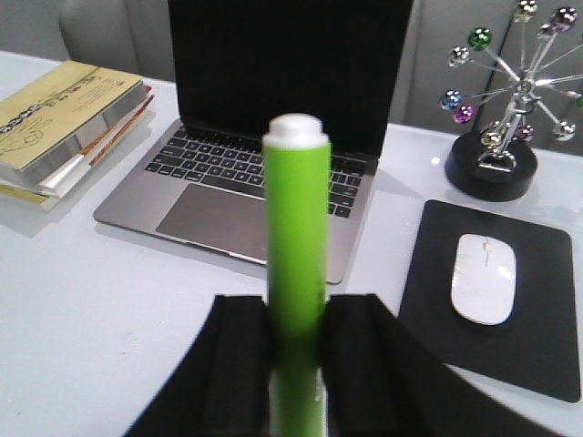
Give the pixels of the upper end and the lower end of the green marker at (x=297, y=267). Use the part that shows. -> (x=298, y=114) and (x=297, y=436)
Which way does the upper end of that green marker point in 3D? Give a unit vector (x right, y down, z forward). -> [0.00, -0.91, -0.40]
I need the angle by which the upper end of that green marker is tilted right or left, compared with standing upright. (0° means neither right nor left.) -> Left by 1°
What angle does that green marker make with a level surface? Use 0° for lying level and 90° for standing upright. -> 66°
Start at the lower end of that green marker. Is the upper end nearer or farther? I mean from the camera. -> Nearer
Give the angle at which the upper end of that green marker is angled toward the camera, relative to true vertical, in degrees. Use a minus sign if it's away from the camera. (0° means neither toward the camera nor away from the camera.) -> -24
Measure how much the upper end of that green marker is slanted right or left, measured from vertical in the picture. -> 0°
